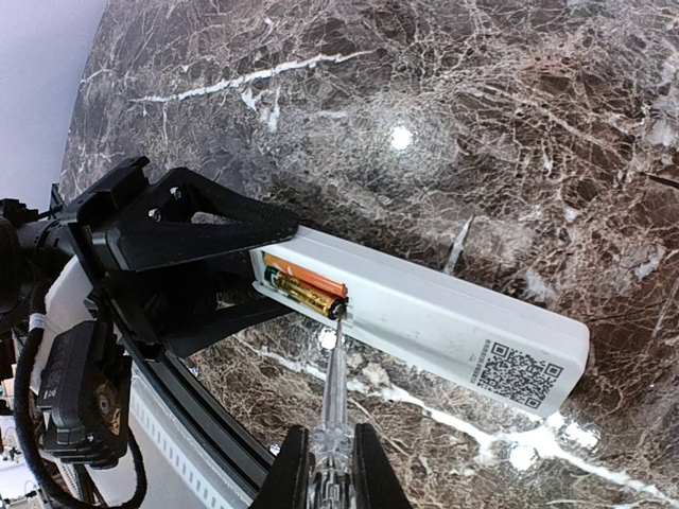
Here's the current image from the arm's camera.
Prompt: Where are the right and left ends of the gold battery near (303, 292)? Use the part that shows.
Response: (341, 313) and (265, 271)

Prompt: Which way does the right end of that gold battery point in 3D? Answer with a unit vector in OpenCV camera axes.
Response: [0.78, 0.35, -0.52]

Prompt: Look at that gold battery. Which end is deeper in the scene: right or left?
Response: The left end

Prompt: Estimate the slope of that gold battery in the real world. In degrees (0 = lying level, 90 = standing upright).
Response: 1 degree

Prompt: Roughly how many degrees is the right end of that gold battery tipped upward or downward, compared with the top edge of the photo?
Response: 29 degrees downward

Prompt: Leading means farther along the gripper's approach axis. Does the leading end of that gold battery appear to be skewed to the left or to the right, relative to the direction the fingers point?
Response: To the left

